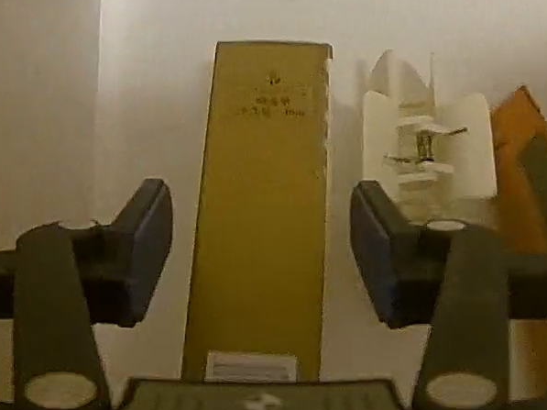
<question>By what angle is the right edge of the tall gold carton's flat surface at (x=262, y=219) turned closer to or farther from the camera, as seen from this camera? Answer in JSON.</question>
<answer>{"direction": "closer", "degrees": 4}</answer>
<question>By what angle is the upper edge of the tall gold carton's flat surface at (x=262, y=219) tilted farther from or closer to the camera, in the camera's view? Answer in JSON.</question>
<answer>{"direction": "farther", "degrees": 18}</answer>
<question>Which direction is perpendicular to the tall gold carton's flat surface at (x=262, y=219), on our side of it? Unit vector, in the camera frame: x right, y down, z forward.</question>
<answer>[-0.05, -0.33, -0.94]</answer>
